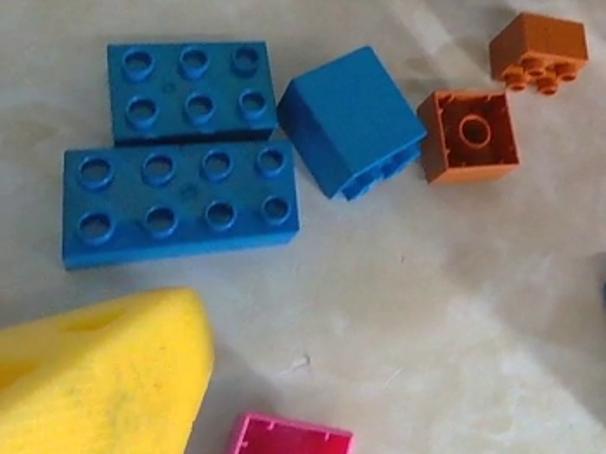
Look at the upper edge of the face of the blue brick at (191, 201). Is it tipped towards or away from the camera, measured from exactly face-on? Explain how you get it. Normal (right, down, forward): (0.21, -0.19, -0.96)
Result: away
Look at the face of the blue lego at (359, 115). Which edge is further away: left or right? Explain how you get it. Normal (right, down, forward): (0.22, -0.21, -0.95)
Result: right
